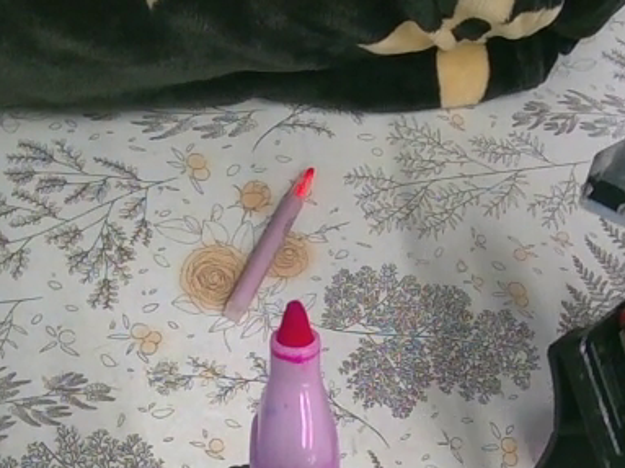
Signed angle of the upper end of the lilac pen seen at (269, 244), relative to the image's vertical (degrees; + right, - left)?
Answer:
29
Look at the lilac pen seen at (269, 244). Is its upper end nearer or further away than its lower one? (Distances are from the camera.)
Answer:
further away
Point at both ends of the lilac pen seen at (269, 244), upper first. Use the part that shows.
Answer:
(311, 167) and (228, 319)
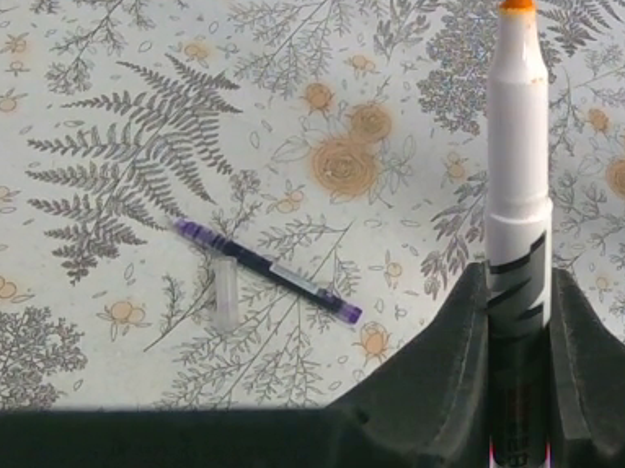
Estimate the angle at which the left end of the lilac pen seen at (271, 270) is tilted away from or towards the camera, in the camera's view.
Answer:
away by 7°
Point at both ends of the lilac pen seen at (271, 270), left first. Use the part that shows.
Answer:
(176, 221) and (359, 317)
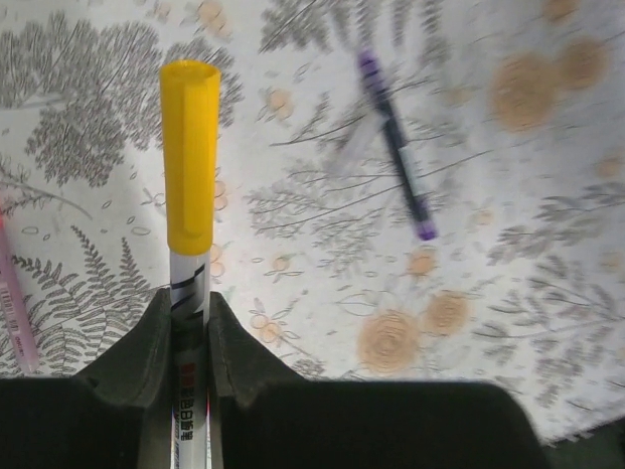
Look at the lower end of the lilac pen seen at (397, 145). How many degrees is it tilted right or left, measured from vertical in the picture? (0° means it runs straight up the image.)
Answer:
right by 19°
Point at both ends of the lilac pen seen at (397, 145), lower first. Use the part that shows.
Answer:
(429, 239) and (363, 49)
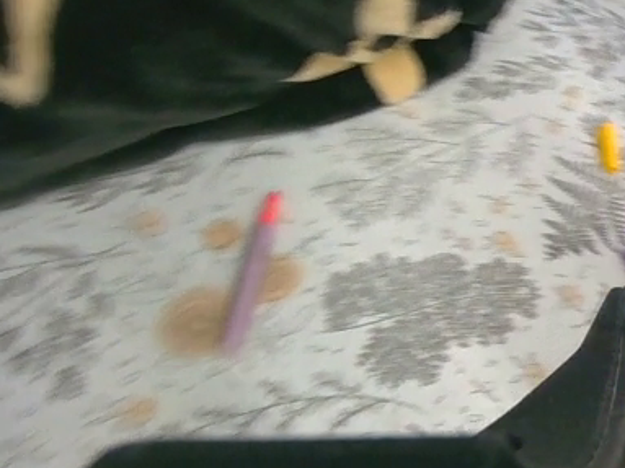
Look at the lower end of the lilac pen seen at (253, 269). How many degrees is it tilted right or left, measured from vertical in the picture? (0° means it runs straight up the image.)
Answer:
left by 16°
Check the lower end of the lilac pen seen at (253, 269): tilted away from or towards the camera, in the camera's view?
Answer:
towards
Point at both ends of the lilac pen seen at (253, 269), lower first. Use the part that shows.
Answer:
(230, 351) and (276, 191)
